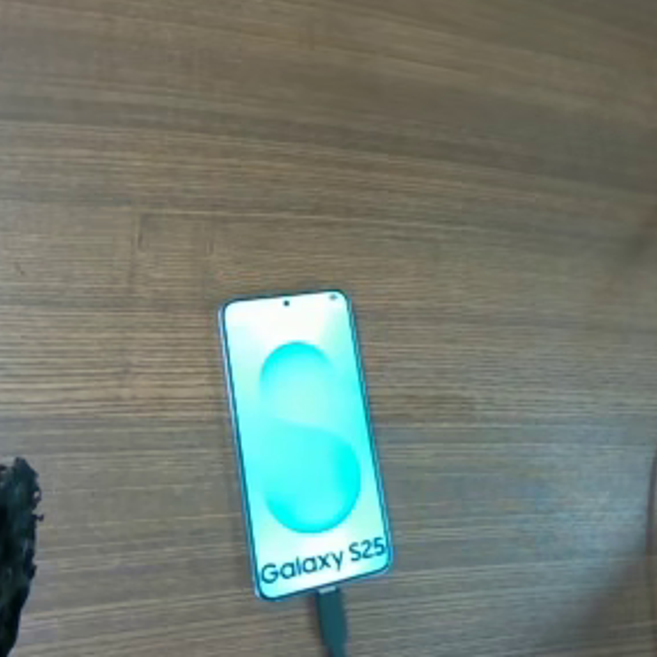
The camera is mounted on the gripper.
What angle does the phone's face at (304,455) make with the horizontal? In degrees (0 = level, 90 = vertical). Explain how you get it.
Normal (right, down, forward): x=0.27, y=-0.16, z=-0.95
Up: x=0.31, y=-0.16, z=-0.94
Result: 2 degrees
